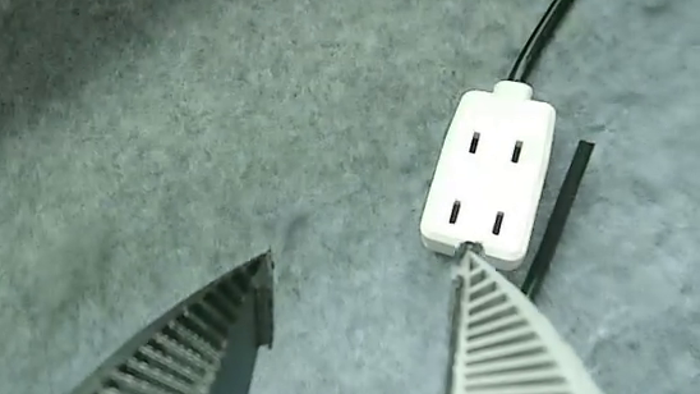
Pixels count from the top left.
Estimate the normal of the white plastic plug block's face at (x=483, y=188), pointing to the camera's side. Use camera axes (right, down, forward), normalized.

x=-0.18, y=-0.27, z=-0.94

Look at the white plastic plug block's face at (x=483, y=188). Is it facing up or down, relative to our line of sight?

Up.

